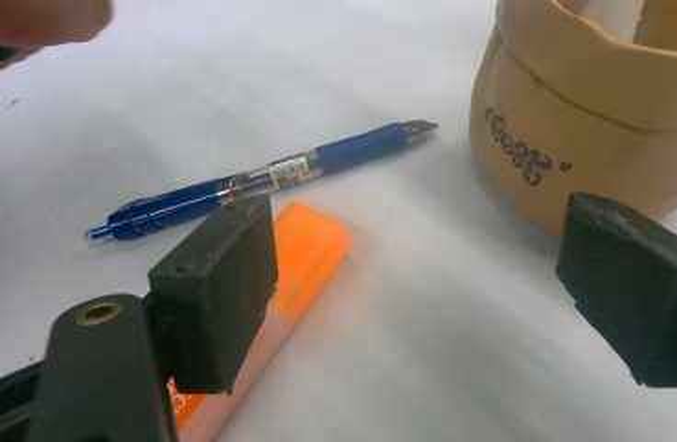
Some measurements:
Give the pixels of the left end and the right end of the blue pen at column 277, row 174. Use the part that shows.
column 87, row 235 and column 436, row 123

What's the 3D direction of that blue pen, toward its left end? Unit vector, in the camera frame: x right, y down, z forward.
x=-0.95, y=0.32, z=0.01

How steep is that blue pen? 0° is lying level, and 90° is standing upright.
1°.

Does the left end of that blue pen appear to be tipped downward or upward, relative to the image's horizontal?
Down.

